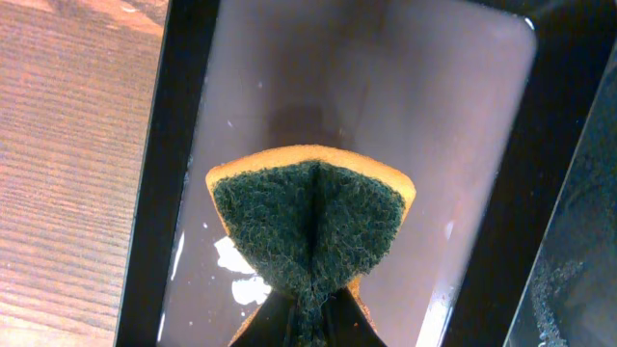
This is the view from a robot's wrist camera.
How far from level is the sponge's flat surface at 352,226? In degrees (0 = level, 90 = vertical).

17 deg

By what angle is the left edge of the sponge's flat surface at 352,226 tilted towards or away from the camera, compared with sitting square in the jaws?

away by 3 deg

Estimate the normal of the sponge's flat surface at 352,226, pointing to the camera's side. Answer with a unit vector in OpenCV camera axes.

x=-0.05, y=-0.14, z=-0.99

